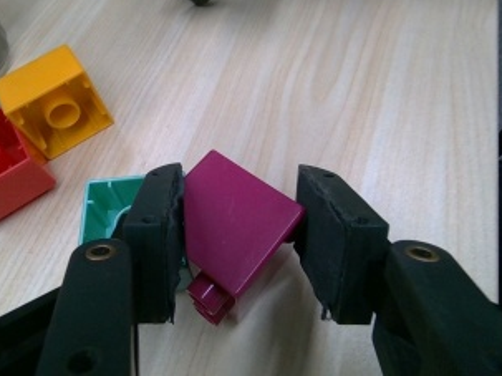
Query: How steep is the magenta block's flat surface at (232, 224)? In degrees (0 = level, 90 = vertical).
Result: 6°.
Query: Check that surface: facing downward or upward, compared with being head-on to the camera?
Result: Upward.
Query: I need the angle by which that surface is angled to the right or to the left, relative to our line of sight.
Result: To the left by 9°.
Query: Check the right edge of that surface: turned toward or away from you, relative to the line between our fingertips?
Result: Toward me.
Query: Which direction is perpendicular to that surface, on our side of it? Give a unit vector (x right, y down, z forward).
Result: (-0.09, -0.52, -0.85)
